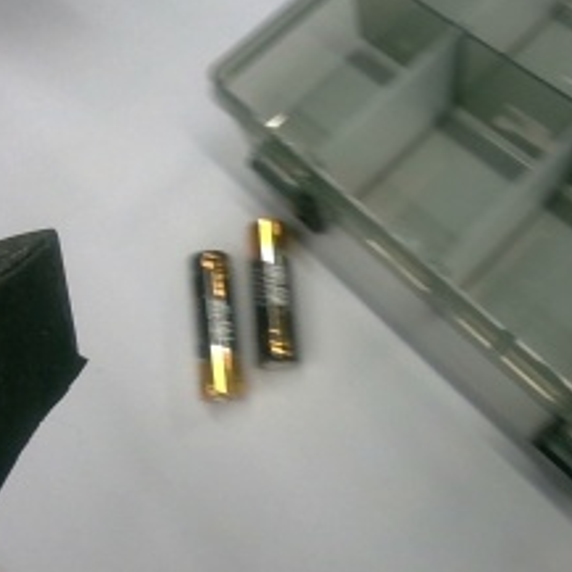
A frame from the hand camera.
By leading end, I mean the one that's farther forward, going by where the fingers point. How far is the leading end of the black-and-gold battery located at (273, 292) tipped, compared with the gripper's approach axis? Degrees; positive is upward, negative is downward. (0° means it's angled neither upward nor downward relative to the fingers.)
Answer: 51
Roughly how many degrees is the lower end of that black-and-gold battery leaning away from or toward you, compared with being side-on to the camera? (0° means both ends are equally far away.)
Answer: Toward me by 18°.
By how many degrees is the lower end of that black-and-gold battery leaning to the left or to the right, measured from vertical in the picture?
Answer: To the right by 4°.
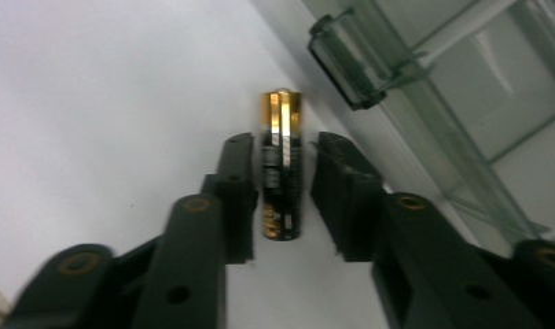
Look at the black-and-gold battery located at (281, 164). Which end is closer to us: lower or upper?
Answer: The upper end.
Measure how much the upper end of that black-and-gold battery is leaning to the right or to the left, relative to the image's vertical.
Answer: To the left by 2°.
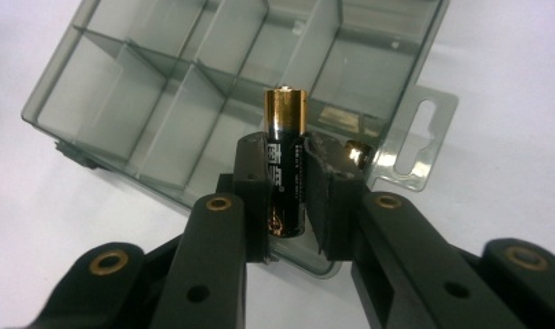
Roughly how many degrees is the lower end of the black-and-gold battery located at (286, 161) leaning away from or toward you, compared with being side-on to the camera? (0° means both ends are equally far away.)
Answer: Away from me by 20°.
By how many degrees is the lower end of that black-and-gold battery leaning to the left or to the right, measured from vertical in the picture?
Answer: To the right by 2°.
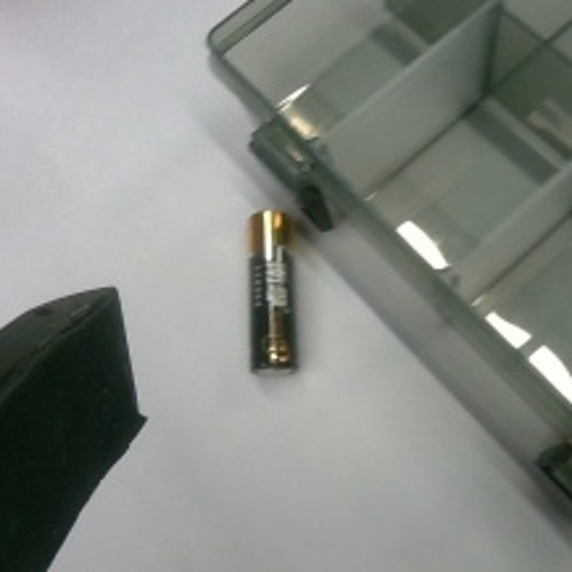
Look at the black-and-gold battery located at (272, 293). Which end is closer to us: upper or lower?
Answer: The lower end.
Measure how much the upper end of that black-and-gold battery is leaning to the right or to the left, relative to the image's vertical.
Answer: To the left by 2°.
